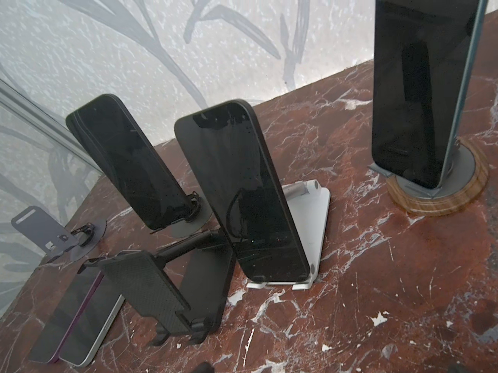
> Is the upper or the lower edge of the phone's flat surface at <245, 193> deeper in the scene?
lower
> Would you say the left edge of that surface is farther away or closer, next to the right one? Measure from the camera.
farther away
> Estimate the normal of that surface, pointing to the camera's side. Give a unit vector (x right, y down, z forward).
[-0.51, 0.41, -0.76]
